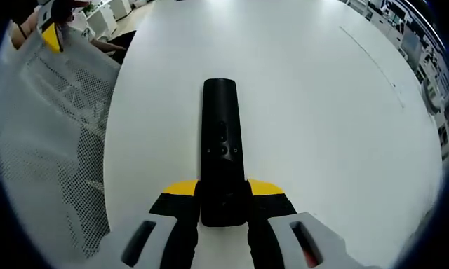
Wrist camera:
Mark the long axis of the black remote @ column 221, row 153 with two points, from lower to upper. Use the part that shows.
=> column 225, row 226 and column 218, row 78
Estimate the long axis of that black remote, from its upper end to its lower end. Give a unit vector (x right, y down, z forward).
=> (0.05, 0.93, -0.36)
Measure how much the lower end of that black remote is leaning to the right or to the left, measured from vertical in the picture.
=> 3° right
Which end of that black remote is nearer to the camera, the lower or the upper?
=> Lower
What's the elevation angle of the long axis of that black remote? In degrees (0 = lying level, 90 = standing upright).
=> 0°
